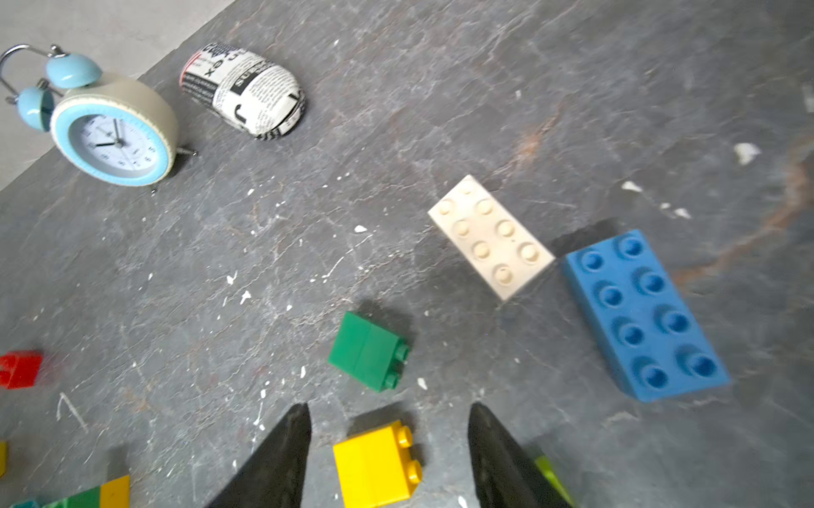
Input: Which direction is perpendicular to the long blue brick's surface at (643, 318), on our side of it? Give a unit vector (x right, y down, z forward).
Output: (-0.35, -0.22, -0.91)
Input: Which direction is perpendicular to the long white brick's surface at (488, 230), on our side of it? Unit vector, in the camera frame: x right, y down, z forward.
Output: (-0.33, -0.23, -0.92)
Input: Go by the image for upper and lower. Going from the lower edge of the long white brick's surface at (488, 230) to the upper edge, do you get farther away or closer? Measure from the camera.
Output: farther away
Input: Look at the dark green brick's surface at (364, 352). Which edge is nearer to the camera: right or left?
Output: right
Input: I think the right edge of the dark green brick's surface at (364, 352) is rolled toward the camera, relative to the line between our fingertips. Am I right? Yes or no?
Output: yes
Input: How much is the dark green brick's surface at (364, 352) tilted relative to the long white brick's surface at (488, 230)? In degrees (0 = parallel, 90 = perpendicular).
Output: 1°
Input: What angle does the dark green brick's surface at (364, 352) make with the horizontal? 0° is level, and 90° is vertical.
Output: 0°
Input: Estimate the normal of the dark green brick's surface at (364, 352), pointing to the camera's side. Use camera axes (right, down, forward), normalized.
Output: (-0.31, -0.24, -0.92)
